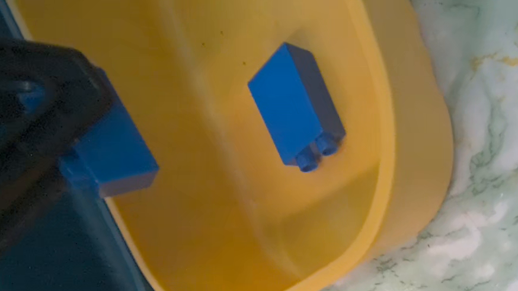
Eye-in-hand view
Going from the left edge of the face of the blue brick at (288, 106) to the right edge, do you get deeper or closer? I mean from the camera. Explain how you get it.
Normal (right, down, forward): (-0.75, -0.01, -0.66)
Result: closer
